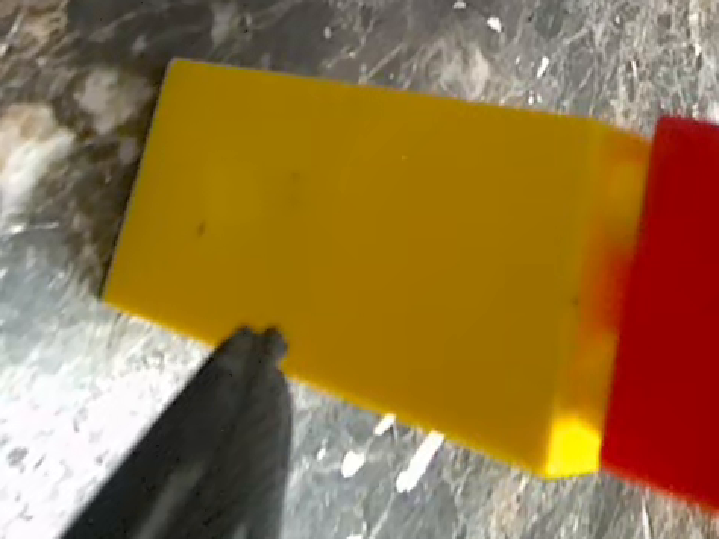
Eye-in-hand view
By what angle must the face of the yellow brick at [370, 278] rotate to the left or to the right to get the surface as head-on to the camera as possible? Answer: turn it 44° to the right
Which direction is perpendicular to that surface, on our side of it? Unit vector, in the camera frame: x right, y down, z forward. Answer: [-0.71, -0.04, -0.71]
